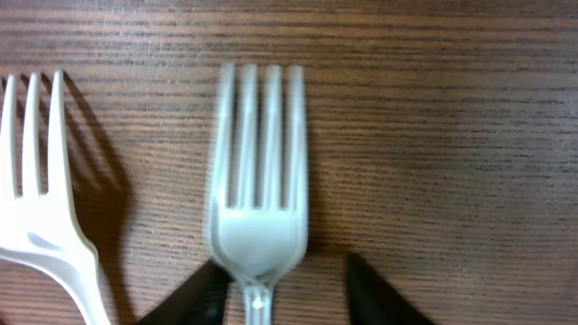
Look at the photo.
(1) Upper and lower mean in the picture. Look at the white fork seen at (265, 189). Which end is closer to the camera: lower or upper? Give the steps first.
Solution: Ends: upper (285, 64); lower (244, 324)
Axis, lower to upper (right, down, forward): x=0.16, y=-0.98, z=-0.08
Result: upper
